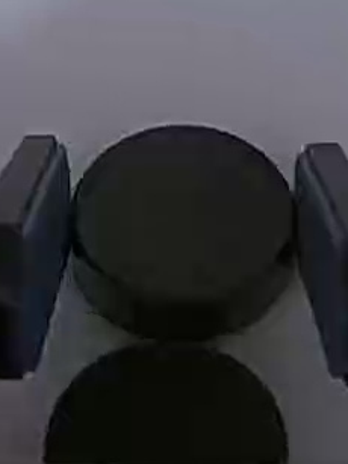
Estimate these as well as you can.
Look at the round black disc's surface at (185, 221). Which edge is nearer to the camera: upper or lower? The lower edge.
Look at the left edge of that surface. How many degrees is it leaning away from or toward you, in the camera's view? 4° away from me.
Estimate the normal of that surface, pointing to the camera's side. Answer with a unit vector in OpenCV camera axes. (-0.08, -0.44, -0.89)
